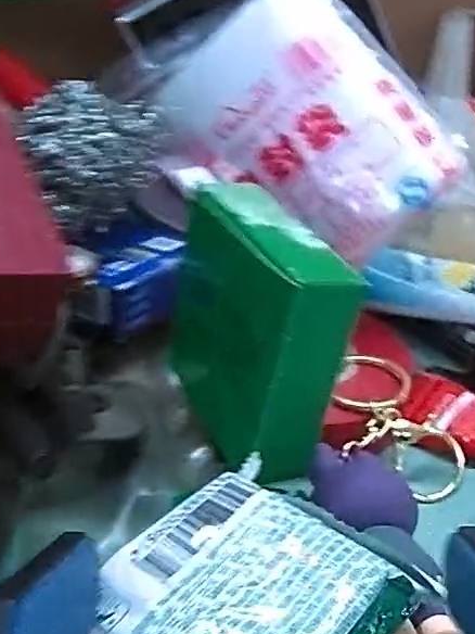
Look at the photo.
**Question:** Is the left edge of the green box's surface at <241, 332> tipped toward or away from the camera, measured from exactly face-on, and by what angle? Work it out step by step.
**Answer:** Normal (right, down, forward): [-0.86, 0.07, -0.50]
Result: Away by 60 degrees.

